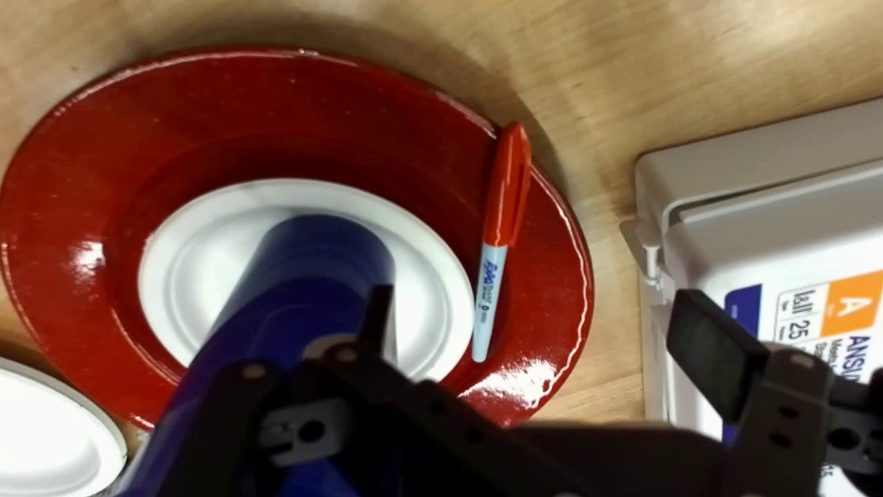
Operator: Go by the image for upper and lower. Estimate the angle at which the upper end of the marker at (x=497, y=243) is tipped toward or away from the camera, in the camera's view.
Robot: 44 deg toward.
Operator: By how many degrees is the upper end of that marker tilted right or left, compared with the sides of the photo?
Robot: 10 deg right.
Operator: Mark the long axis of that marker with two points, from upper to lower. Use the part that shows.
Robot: (x=519, y=123) and (x=476, y=361)
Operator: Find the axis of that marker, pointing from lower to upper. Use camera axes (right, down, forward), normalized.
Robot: [0.06, -0.73, -0.68]
